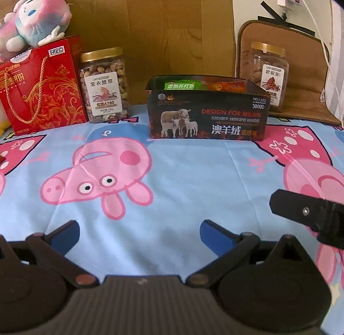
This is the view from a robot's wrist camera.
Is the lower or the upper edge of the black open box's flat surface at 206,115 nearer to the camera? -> The upper edge
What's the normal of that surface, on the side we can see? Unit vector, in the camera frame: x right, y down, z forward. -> [-0.01, 0.62, -0.79]
